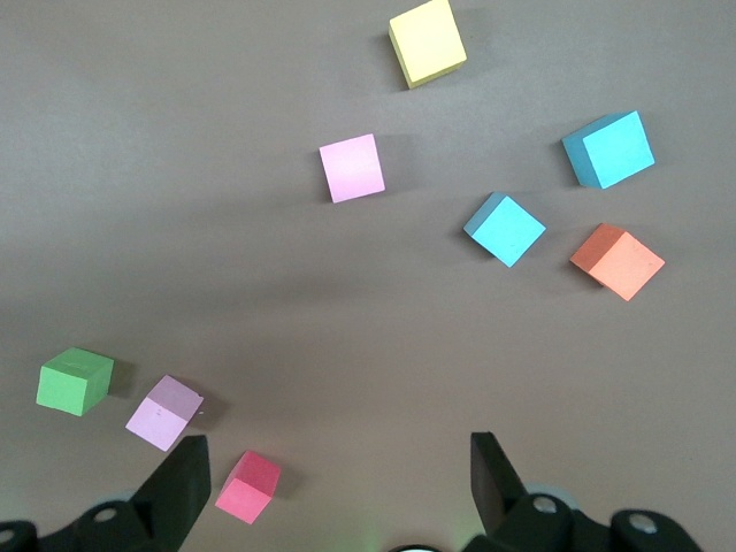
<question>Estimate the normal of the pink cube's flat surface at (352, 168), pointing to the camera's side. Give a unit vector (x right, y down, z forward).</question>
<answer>x=-0.06, y=0.27, z=-0.96</answer>
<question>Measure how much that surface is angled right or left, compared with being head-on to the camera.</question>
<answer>Left by 6°.</answer>
